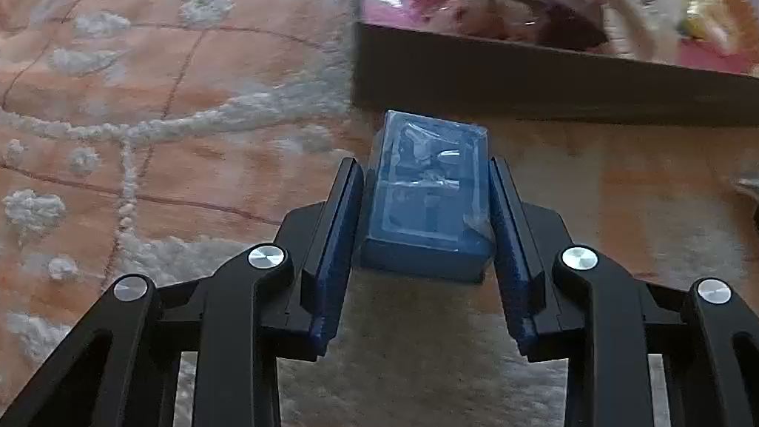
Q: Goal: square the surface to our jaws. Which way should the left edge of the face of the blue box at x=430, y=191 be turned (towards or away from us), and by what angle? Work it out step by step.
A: Normal (right, down, forward): (0.05, -0.49, -0.87)
Line between the fingertips: (1.00, 0.02, -0.07)
Result: turn it away from us by 6 deg
